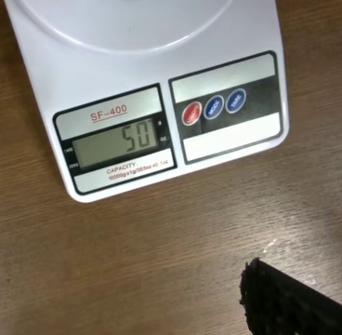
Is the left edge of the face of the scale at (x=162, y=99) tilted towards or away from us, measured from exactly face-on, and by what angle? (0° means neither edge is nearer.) 15 degrees towards us
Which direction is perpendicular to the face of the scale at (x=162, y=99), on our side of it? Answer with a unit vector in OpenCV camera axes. (0.28, 0.27, -0.92)
